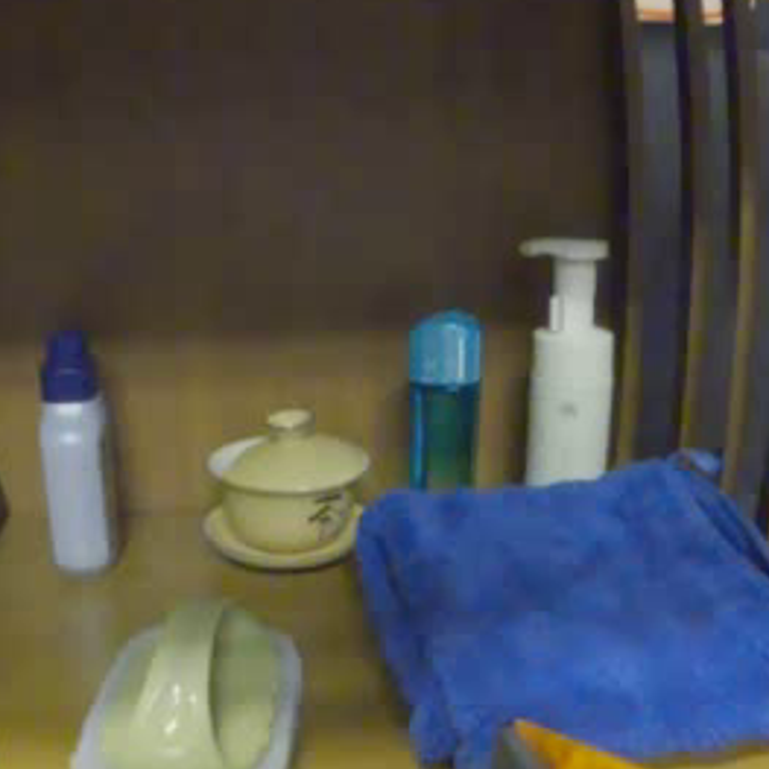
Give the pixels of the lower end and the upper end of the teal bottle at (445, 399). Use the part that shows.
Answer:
(444, 487) and (444, 311)
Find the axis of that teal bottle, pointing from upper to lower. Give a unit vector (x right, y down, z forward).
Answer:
(0.02, 0.96, 0.28)
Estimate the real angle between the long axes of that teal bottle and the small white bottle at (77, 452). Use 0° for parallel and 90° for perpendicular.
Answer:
16°
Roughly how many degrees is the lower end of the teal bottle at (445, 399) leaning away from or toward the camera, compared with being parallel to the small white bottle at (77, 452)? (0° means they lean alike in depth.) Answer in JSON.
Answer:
{"direction": "away", "degrees": 15}
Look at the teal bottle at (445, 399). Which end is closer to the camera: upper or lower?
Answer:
Upper
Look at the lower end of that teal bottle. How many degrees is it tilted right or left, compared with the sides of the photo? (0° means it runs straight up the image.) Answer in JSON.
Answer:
{"direction": "none", "degrees": 0}
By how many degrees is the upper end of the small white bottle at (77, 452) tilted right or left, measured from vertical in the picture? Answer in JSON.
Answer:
{"direction": "left", "degrees": 6}
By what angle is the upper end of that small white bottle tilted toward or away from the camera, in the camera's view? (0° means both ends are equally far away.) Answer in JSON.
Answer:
{"direction": "toward", "degrees": 4}
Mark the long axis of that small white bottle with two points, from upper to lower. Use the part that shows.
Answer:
(65, 329) and (90, 575)
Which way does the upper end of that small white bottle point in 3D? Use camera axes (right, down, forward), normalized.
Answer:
(-0.08, -1.00, -0.02)
